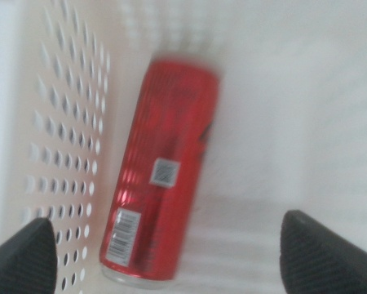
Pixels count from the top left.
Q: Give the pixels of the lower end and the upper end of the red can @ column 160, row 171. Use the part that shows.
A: column 133, row 285 and column 186, row 61
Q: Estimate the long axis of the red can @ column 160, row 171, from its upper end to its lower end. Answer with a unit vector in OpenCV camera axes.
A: [-0.22, 0.97, -0.11]
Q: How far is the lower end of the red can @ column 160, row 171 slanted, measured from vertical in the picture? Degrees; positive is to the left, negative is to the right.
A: 13
